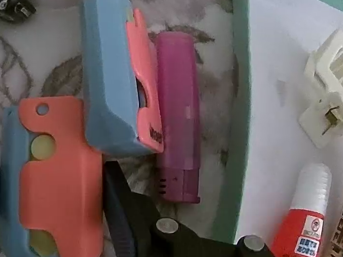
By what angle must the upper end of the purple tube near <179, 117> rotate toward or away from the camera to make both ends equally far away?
Turn it toward the camera by 18 degrees
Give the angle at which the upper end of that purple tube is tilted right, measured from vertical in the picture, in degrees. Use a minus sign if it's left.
-2
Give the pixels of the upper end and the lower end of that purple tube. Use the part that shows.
<172, 30> and <179, 204>
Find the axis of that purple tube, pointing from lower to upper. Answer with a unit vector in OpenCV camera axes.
(-0.03, -0.97, 0.25)
